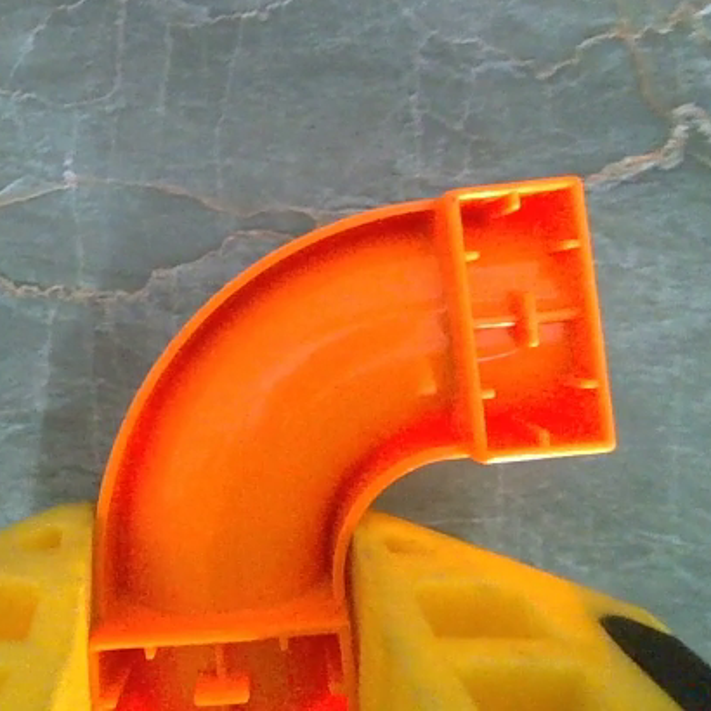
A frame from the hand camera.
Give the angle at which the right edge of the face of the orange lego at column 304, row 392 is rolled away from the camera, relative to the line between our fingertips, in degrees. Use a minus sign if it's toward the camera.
-7

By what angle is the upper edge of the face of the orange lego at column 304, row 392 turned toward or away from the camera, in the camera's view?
toward by 6°

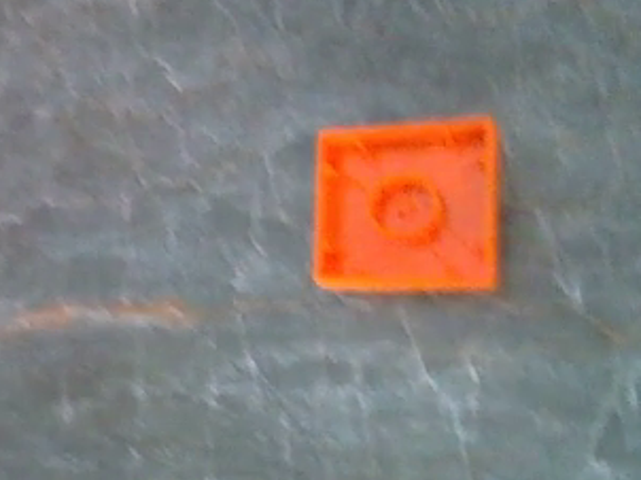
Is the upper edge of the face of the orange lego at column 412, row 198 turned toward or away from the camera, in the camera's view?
away

